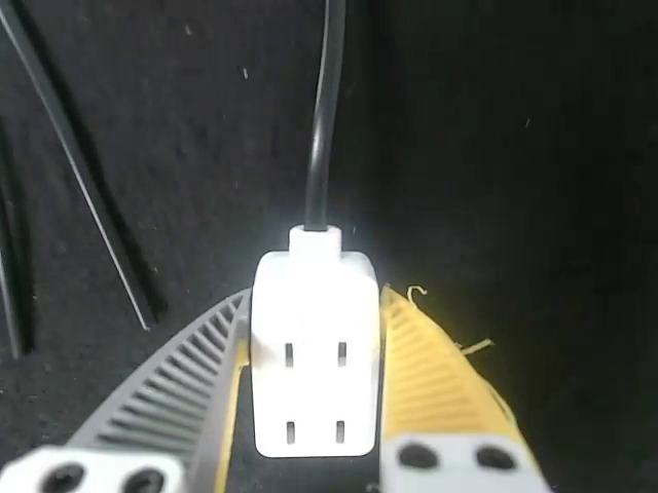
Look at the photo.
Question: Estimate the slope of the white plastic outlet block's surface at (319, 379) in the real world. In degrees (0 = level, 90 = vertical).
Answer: 0 deg

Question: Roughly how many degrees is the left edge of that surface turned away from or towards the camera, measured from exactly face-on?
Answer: 1 deg towards

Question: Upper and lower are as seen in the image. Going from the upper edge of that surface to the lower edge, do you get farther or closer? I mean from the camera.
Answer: farther

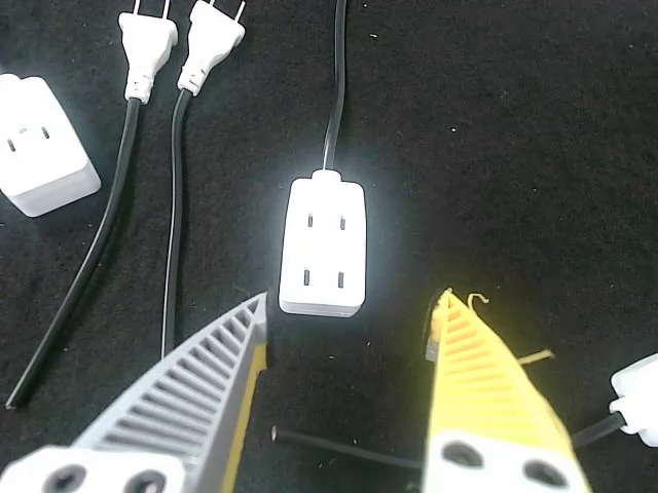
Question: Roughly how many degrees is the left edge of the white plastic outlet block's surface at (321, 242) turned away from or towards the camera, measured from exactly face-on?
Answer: 4 deg towards

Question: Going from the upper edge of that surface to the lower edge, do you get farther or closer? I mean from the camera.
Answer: closer

